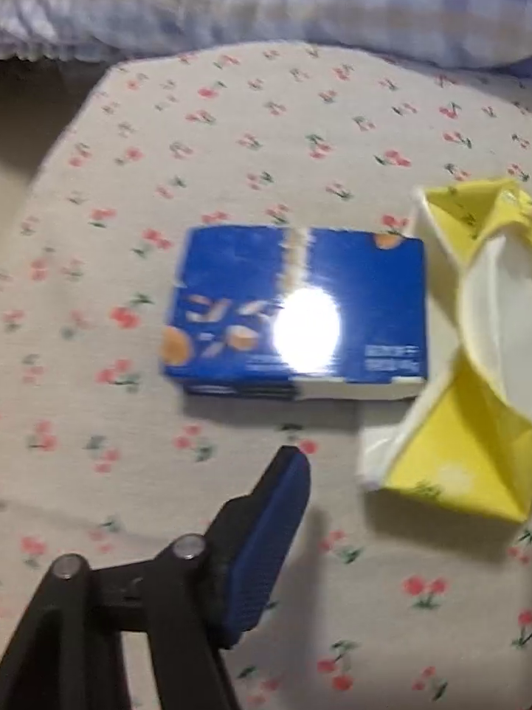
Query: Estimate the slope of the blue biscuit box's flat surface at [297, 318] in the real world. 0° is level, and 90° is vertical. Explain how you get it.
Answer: Normal (right, down, forward): [-0.15, -0.34, -0.93]
Up: [-0.08, -0.42, -0.91]
Result: 6 degrees.
